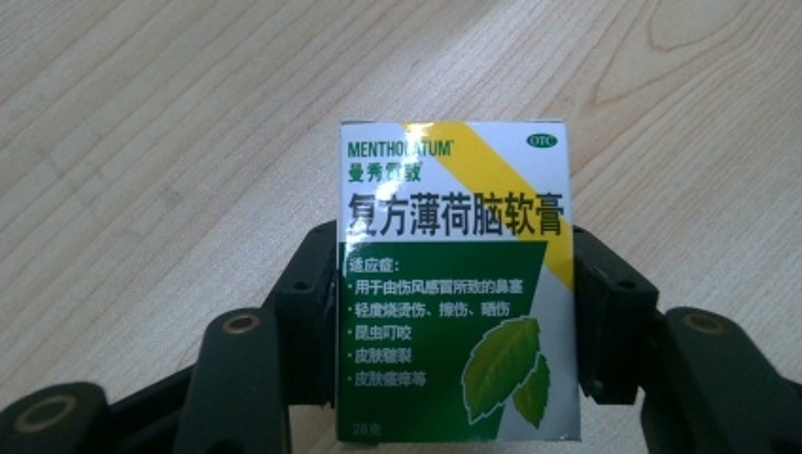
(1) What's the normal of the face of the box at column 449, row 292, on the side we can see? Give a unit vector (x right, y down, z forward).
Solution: [-0.01, -0.10, -0.99]
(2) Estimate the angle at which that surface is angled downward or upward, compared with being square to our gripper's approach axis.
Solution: 23° upward.
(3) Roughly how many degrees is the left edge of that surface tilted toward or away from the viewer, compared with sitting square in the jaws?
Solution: 1° away from the viewer.
